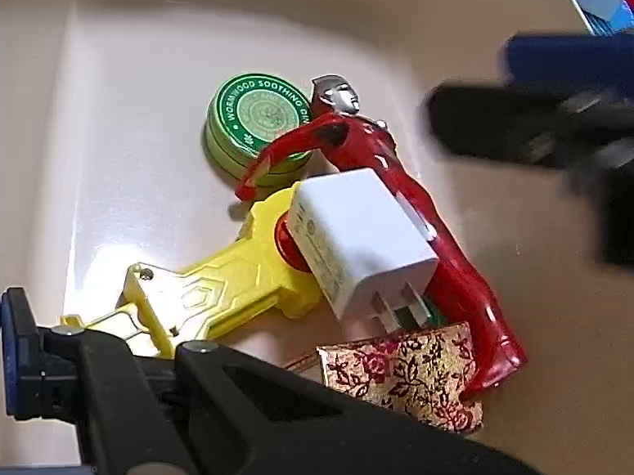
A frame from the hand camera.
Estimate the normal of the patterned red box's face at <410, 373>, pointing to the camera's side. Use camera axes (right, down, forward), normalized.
[0.29, -0.32, -0.90]

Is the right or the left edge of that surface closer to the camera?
Left.

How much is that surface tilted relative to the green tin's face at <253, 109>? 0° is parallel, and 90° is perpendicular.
9°.

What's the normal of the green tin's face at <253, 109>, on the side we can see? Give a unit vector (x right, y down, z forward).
[0.36, -0.43, -0.83]

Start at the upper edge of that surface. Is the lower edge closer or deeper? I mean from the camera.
Closer.

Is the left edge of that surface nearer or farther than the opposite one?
Nearer.

